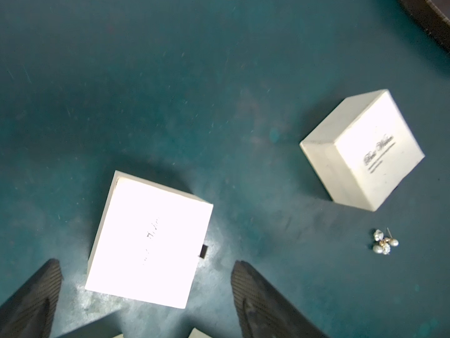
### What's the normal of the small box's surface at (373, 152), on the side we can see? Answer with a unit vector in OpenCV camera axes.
[0.48, 0.03, -0.88]

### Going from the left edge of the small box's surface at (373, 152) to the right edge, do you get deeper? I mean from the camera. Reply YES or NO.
YES

